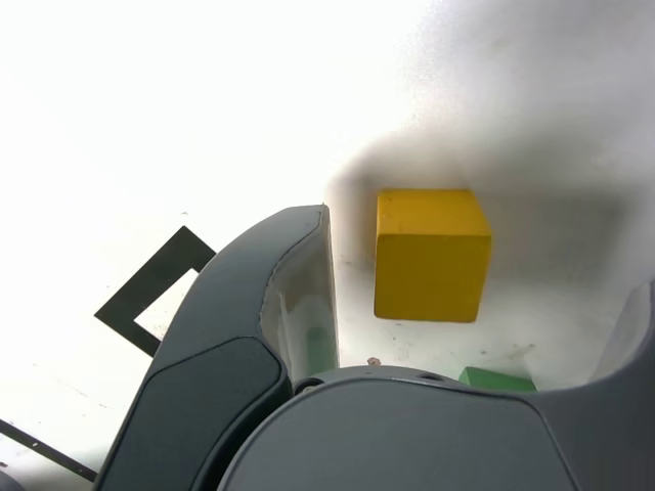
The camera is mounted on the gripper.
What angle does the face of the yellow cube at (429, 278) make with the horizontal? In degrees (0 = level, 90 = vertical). 3°.
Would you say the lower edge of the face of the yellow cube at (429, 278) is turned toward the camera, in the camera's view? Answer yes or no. No.
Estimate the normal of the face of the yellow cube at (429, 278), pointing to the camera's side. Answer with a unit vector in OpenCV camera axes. [-0.10, 0.47, -0.87]
